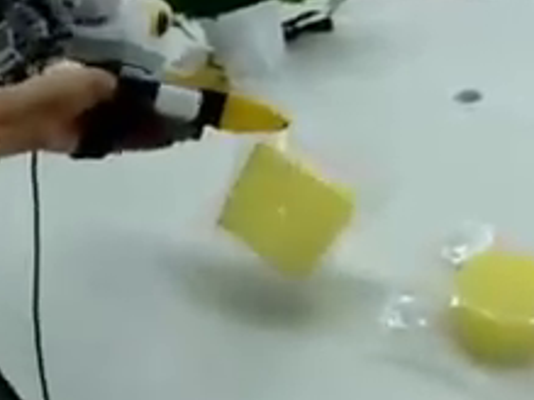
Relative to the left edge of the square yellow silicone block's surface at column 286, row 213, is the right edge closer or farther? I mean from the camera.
Closer

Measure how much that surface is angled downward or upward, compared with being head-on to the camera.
Down by 10 degrees

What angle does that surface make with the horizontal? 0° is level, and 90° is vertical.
64 degrees

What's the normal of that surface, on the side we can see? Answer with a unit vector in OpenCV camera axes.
x=-0.24, y=0.15, z=-0.96

